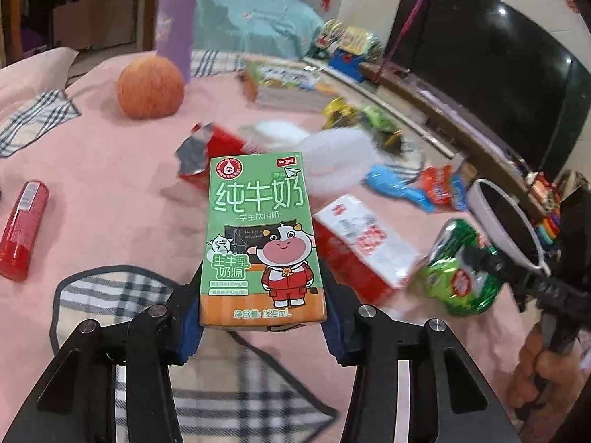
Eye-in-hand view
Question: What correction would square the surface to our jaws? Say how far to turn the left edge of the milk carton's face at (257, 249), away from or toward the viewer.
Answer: Turn it 5° toward the viewer

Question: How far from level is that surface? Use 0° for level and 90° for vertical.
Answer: 16°

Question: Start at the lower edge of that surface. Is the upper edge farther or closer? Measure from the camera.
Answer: Farther

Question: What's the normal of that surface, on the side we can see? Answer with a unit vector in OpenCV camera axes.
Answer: [0.05, -0.52, -0.86]

